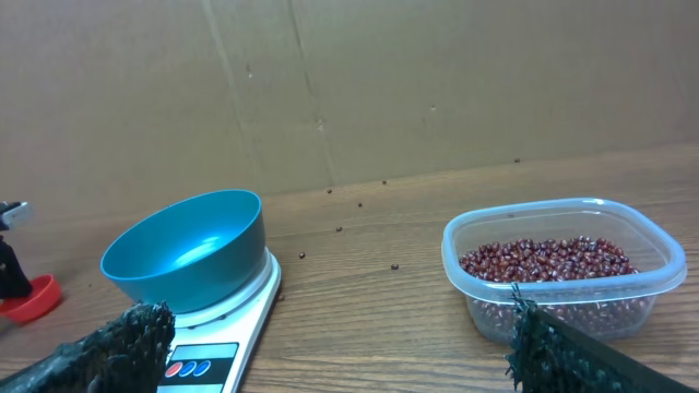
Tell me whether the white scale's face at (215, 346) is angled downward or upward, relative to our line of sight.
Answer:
upward
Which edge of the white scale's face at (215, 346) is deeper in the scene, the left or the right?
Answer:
the left edge
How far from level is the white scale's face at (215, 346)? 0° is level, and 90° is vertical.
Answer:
6 deg
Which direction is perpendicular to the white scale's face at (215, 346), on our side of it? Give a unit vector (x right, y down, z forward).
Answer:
x=-0.20, y=-0.83, z=-0.51
